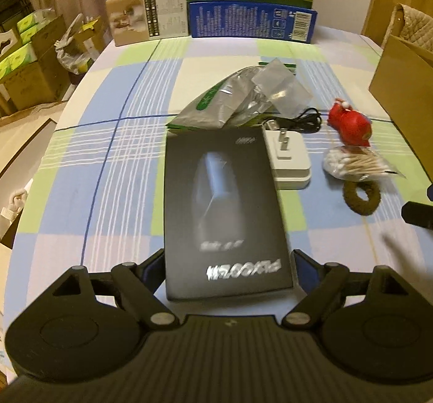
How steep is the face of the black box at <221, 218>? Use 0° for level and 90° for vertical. 3°.
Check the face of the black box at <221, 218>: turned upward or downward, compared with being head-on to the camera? Up.
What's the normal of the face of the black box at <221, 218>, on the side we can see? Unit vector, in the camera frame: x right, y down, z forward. x=-0.04, y=-0.42, z=-0.91
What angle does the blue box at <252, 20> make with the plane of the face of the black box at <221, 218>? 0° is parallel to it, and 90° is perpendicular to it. 2°.
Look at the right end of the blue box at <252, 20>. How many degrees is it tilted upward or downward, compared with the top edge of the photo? 4° down.
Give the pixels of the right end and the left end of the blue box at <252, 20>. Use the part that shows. <315, 29> and <188, 20>
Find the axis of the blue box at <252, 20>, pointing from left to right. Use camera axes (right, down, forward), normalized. x=1.00, y=-0.01, z=0.00
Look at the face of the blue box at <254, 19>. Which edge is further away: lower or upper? Lower.
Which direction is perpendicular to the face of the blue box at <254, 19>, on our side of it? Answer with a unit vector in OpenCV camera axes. x=0.00, y=0.87, z=-0.50
